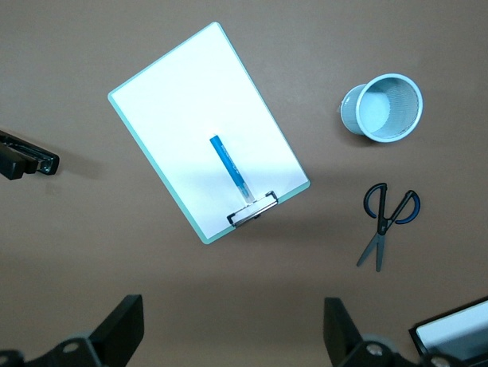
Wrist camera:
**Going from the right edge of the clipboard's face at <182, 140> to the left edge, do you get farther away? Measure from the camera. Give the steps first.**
Normal (right, down, forward): x=-0.08, y=0.18, z=-0.98
Result: Yes

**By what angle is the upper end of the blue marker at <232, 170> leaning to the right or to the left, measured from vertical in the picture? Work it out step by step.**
Ends: upper <212, 137>; lower <252, 202>
Result: To the left by 31 degrees

